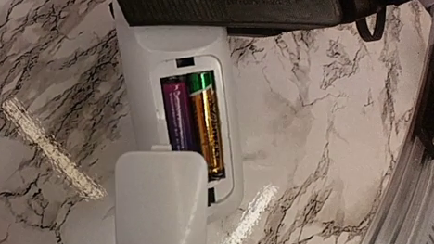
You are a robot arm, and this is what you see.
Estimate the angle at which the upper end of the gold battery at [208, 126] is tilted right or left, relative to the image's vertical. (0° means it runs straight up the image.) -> Left by 10°.
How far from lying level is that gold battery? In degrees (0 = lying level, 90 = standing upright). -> 22°.
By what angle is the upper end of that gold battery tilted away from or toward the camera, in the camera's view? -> Toward by 12°.
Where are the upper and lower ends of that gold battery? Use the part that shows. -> [198, 73] and [217, 179]
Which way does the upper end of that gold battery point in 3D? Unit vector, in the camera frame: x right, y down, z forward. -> (-0.16, -0.97, -0.19)
